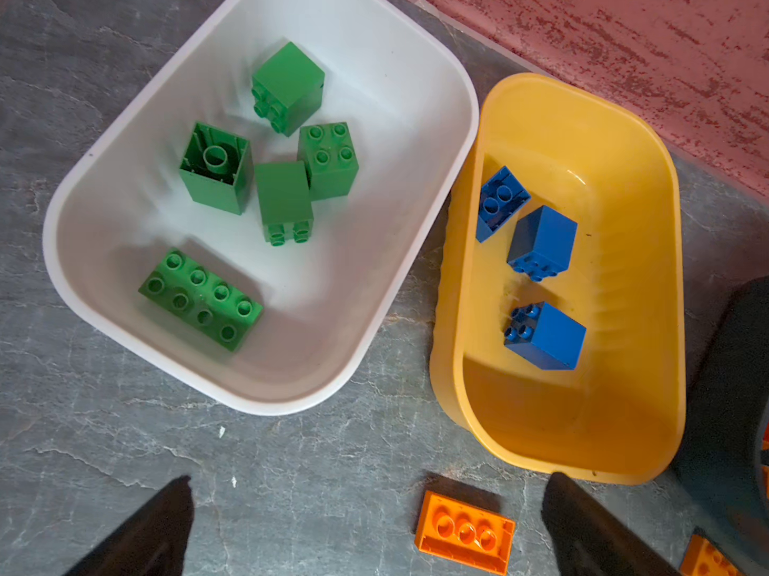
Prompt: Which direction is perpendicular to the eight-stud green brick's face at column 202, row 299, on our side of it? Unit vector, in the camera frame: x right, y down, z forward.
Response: [0.29, -0.20, -0.94]

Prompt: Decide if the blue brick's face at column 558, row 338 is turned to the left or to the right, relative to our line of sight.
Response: right

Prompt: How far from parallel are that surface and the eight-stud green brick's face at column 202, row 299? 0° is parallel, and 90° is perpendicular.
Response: 2°

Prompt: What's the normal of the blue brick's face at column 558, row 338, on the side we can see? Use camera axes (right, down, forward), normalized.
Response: [0.26, -0.19, -0.95]

